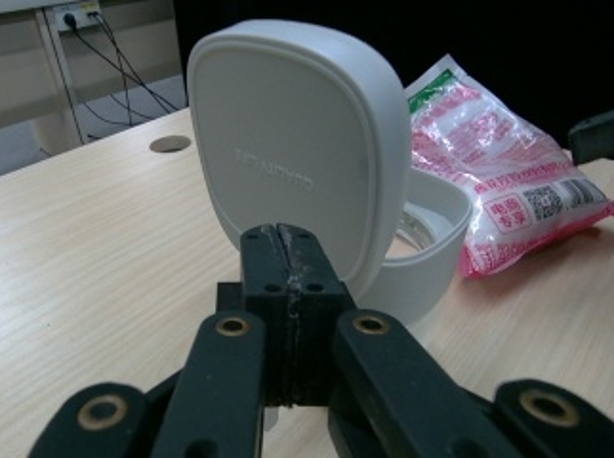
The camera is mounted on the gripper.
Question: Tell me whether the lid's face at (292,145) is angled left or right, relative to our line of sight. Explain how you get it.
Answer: Normal (right, down, forward): (-0.64, 0.50, -0.59)
Result: Left.

